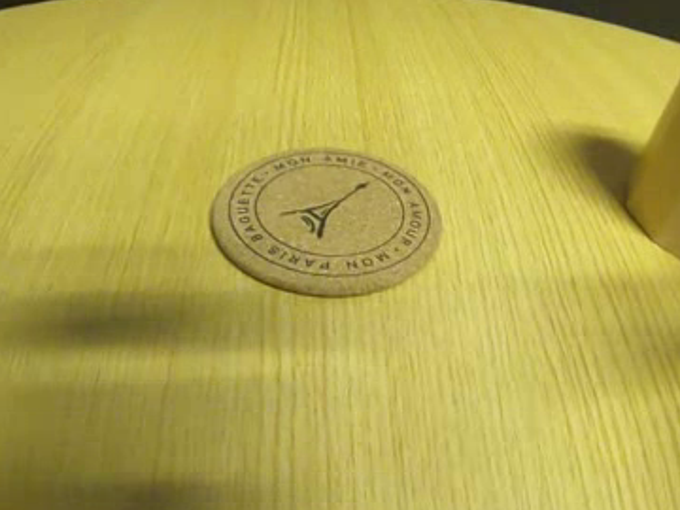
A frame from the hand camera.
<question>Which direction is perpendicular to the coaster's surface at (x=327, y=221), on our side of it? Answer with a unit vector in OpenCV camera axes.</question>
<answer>[0.10, -0.70, -0.71]</answer>
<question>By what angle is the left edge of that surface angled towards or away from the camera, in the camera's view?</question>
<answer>7 deg towards the camera</answer>
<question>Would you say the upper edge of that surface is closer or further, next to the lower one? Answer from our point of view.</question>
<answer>further</answer>
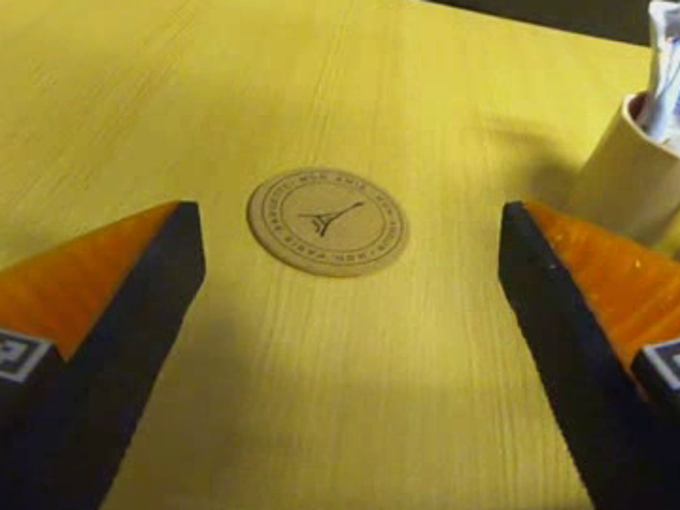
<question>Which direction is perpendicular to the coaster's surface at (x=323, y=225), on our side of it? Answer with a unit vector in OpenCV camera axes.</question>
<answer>[0.23, -0.58, -0.79]</answer>
